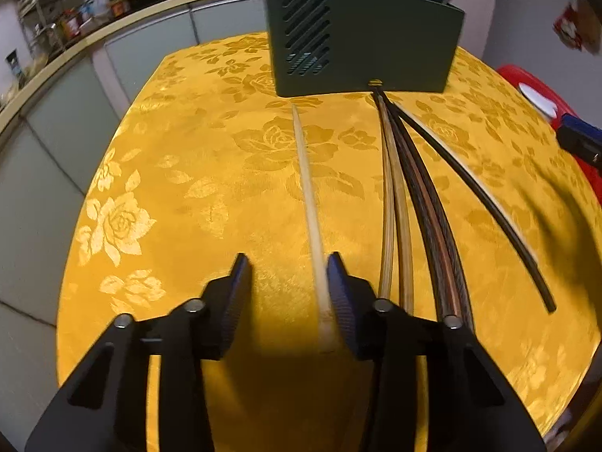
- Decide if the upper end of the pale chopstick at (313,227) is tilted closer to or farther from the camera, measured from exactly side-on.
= farther
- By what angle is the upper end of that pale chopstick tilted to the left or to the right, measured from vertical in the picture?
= left by 8 degrees
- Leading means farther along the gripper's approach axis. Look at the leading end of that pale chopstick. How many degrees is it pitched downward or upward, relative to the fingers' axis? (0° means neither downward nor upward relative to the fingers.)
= up by 39 degrees
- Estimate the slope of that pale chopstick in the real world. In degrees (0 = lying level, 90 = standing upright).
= 0 degrees
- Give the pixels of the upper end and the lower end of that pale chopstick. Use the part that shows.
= (293,103) and (328,351)
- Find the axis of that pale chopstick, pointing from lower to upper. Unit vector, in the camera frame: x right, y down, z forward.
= [-0.10, -0.87, 0.49]
